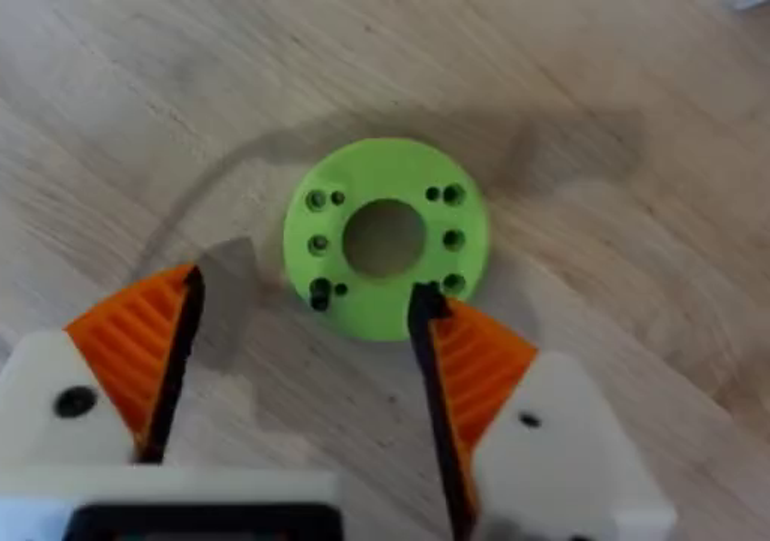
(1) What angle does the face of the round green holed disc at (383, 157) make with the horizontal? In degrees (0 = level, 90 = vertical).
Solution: 0 deg
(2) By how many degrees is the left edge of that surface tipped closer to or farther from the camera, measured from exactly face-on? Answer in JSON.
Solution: {"direction": "closer", "degrees": 5}
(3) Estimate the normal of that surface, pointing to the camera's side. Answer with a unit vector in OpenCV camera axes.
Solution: x=0.08, y=0.18, z=-0.98
